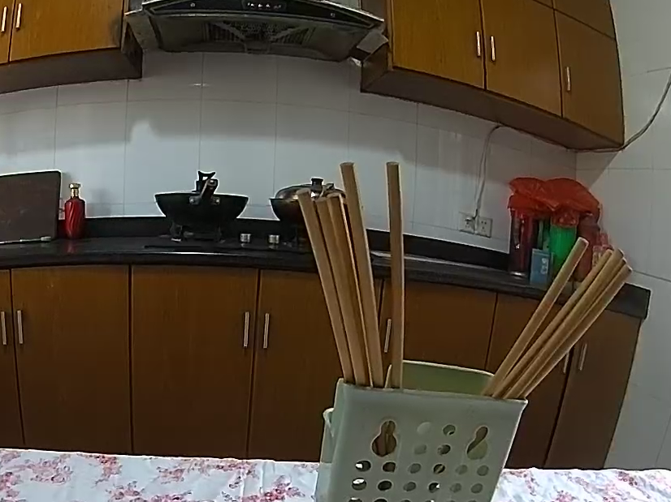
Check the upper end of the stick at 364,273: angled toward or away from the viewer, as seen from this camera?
toward the viewer
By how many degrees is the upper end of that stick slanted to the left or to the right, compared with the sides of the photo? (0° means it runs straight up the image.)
to the left by 8°
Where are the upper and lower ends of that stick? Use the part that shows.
346,162 and 376,385
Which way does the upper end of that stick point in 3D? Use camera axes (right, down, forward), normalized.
(-0.14, -0.91, -0.39)
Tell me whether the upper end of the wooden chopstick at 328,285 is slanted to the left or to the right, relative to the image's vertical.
to the left
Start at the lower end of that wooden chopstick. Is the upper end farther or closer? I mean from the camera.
closer
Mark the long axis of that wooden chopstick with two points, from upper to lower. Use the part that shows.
303,189 and 349,383
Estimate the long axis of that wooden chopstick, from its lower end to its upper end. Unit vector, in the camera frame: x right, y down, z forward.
(-0.19, -0.88, -0.43)
